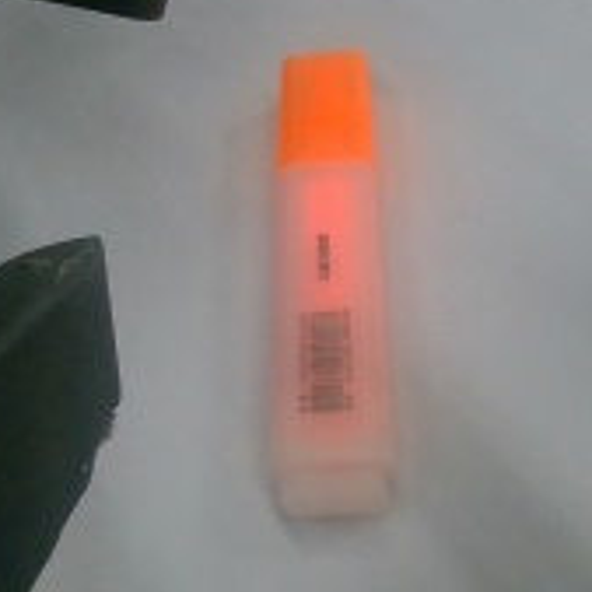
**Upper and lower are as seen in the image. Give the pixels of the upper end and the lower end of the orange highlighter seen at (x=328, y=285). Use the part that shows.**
(x=327, y=54) and (x=329, y=517)

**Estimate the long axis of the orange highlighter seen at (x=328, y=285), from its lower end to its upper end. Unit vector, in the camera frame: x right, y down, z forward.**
[0.02, -0.85, 0.52]

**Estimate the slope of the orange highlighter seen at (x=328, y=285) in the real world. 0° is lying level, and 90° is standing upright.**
1 degree.

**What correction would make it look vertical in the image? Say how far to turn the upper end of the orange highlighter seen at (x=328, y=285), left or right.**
0 degrees.

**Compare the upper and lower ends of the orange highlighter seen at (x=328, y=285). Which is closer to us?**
The lower end.

